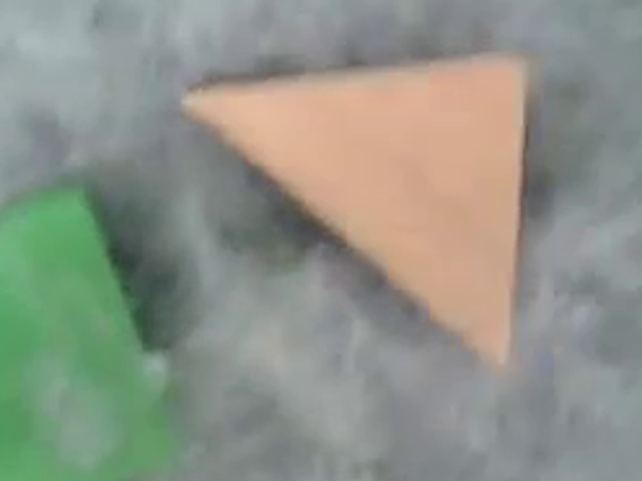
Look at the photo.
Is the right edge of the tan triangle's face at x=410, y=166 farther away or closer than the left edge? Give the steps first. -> Normal (right, down, forward): x=0.26, y=0.30, z=-0.92
Result: farther away
